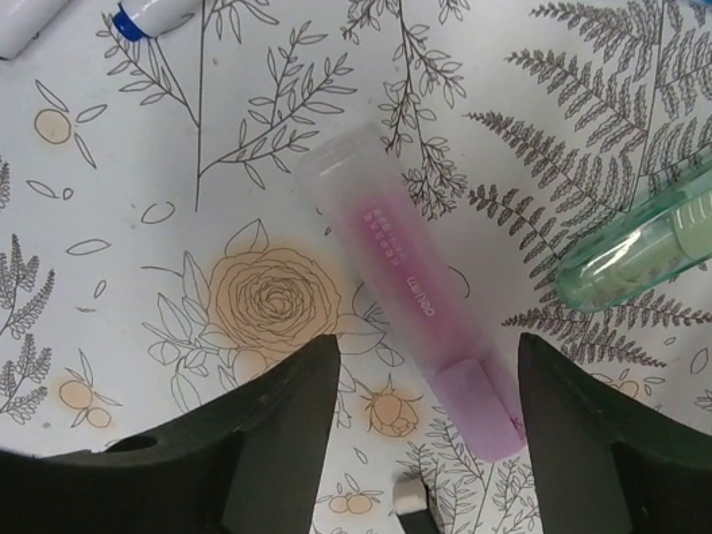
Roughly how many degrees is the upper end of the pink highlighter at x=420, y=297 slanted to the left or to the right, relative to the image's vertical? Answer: 30° to the left
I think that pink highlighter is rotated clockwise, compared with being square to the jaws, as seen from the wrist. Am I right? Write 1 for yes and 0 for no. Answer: 0
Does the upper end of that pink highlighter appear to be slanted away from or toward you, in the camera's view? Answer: toward me
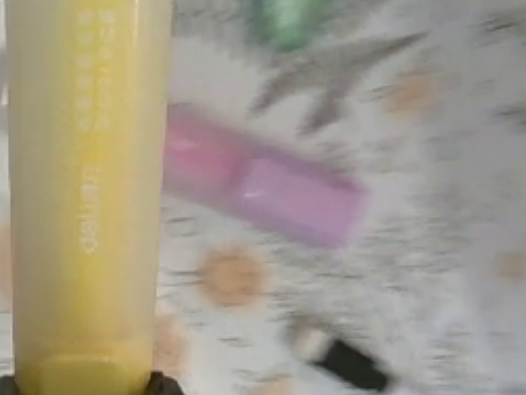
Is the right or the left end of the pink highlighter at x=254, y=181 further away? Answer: the right end
